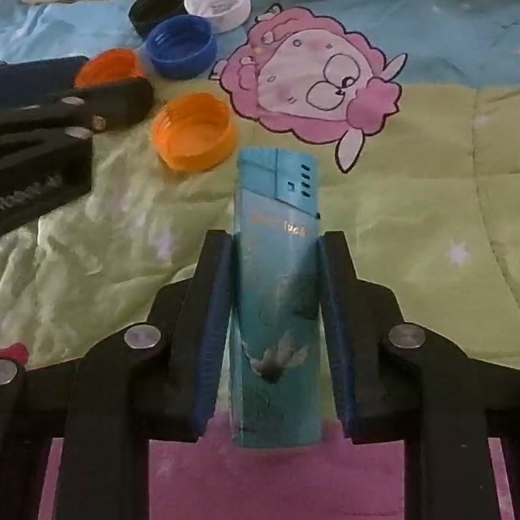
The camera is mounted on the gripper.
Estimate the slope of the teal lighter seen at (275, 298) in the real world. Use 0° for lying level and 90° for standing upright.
14°
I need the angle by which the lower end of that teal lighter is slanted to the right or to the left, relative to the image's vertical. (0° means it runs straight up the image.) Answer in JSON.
{"direction": "none", "degrees": 0}
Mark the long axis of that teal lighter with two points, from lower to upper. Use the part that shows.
(277, 448) and (274, 146)
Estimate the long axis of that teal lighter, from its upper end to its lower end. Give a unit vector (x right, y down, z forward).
[0.00, 0.99, -0.17]
